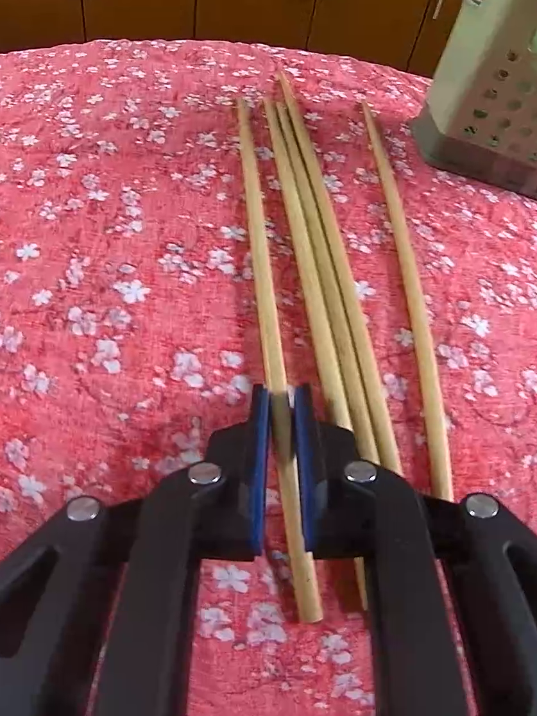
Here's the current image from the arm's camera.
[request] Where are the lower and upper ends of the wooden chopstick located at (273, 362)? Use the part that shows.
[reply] (309, 622) and (242, 97)
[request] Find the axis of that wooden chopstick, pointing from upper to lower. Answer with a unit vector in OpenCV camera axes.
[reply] (0.11, 0.91, -0.40)
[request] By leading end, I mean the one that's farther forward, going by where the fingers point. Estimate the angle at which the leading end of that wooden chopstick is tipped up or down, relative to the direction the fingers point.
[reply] up by 43 degrees
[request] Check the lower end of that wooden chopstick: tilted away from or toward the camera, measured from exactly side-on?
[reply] toward the camera
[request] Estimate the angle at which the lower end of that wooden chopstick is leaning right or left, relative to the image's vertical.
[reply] right by 7 degrees
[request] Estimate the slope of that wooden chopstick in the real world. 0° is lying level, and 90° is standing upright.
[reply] 0 degrees
